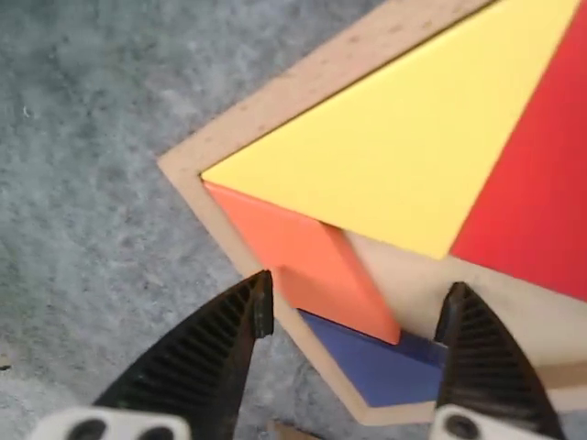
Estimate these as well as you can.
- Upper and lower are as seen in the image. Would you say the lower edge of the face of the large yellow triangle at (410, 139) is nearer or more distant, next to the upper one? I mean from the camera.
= more distant
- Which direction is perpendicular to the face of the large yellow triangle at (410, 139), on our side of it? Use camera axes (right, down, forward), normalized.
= (-0.35, 0.52, -0.78)
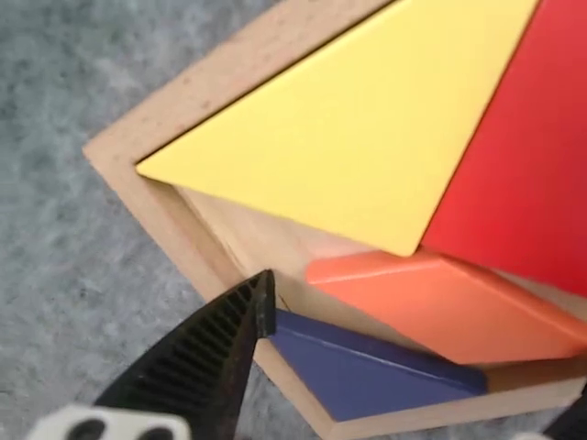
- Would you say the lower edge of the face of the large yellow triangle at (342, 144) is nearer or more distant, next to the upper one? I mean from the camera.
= more distant
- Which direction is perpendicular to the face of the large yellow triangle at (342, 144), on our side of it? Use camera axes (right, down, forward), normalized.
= (-0.23, 0.51, -0.83)
